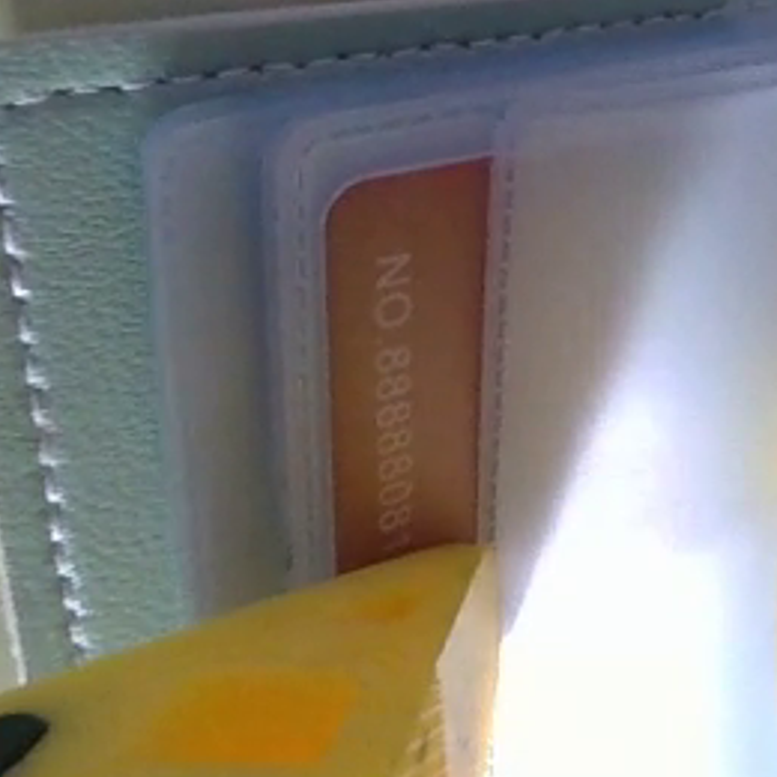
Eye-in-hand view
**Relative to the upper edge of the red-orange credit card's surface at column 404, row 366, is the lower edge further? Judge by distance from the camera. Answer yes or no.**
Yes

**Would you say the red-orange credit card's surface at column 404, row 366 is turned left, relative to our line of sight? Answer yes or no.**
No

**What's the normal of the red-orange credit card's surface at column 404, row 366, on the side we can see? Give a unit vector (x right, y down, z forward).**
x=0.37, y=0.50, z=-0.79

